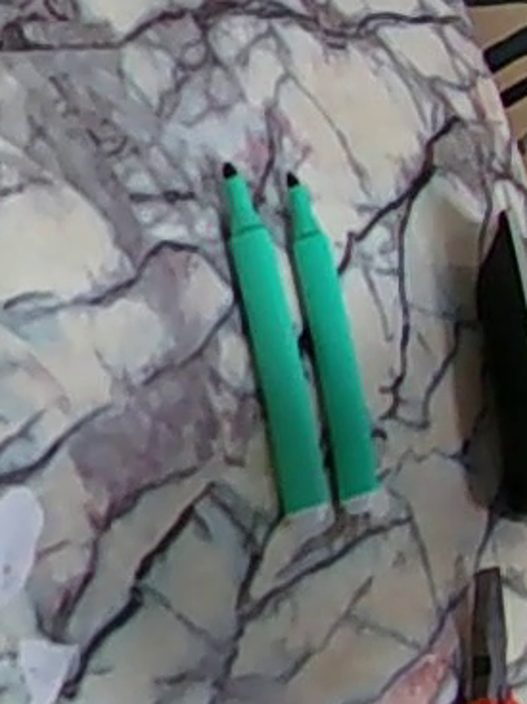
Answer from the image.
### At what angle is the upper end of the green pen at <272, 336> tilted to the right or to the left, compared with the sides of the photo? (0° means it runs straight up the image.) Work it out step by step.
Ends: upper <226, 164>; lower <308, 510>
Result: left by 13 deg

